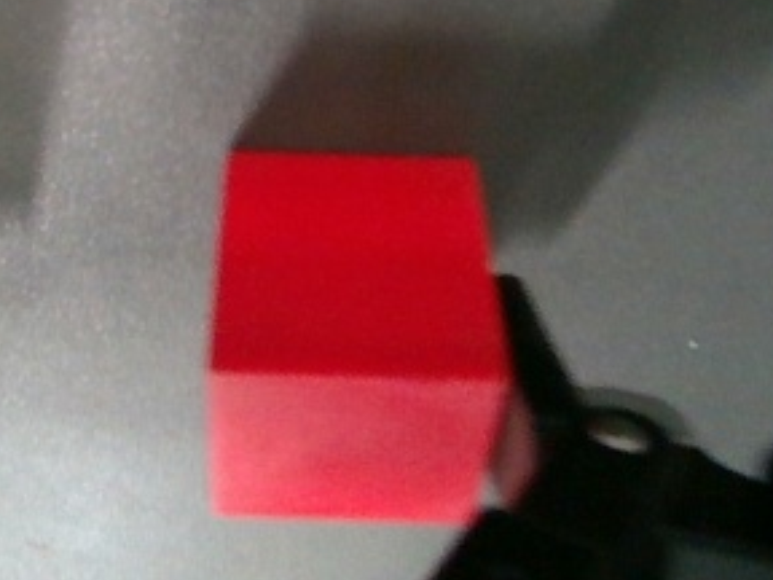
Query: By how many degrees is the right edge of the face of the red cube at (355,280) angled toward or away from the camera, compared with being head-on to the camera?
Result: 3° away
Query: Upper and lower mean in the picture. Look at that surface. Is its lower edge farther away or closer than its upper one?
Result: Closer
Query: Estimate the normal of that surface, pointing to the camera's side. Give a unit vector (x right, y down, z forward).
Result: [0.07, -0.62, -0.78]
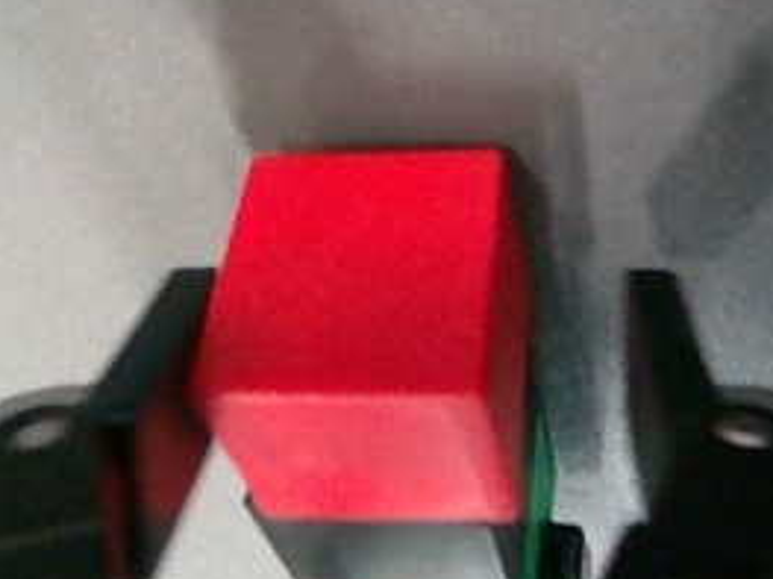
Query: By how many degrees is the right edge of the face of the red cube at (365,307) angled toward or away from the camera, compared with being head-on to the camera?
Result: 15° toward
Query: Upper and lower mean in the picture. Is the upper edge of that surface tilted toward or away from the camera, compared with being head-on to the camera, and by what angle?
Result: 27° away
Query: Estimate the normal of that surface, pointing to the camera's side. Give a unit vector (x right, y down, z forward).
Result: [-0.21, -0.46, -0.86]
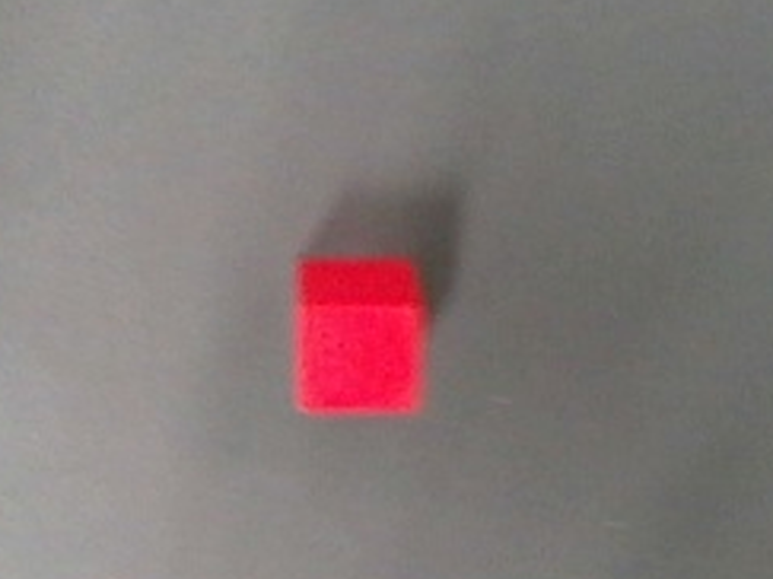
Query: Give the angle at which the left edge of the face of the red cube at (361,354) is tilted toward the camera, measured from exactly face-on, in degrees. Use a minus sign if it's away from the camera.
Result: 1
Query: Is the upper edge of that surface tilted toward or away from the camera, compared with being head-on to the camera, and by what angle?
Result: 19° toward
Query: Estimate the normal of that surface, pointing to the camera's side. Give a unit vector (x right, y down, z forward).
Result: [0.03, 0.28, -0.96]
